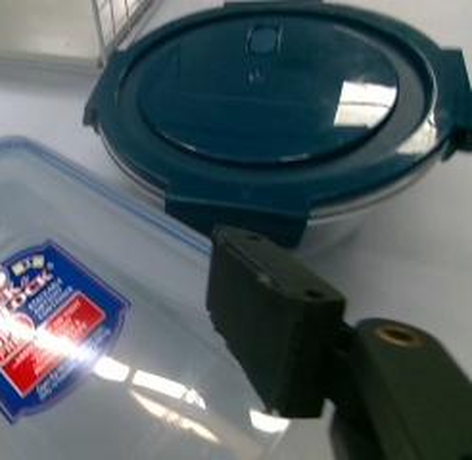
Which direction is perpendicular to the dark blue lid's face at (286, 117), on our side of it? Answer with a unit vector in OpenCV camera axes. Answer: x=0.07, y=-0.59, z=-0.80
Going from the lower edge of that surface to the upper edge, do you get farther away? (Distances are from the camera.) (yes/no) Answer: Yes
